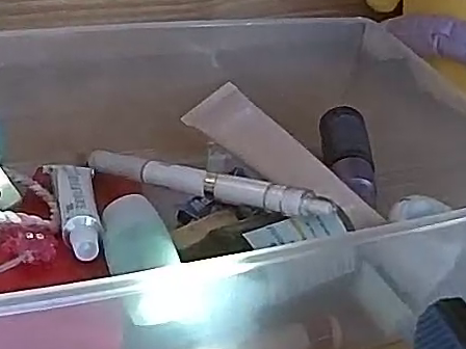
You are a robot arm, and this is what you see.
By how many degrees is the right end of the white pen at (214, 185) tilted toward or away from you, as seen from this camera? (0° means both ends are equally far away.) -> Toward by 39 degrees.
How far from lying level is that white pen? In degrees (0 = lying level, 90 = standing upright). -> 20 degrees.
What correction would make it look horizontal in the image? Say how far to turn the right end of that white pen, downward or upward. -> Turn it up by 12 degrees.
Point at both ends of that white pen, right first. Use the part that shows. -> (339, 210) and (88, 159)
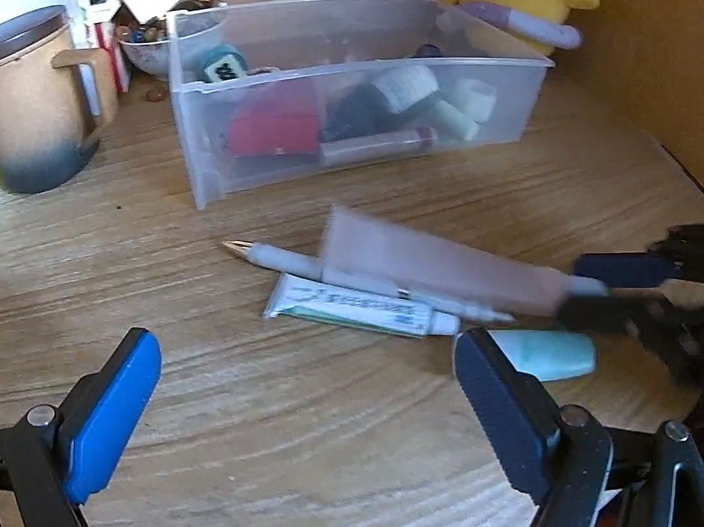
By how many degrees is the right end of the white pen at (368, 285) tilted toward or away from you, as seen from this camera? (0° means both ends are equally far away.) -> Toward by 3 degrees.
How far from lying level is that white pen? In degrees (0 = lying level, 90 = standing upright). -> 0 degrees.
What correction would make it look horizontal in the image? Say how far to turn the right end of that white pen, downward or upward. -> Turn it up by 15 degrees.
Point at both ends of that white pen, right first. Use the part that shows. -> (514, 320) and (222, 245)
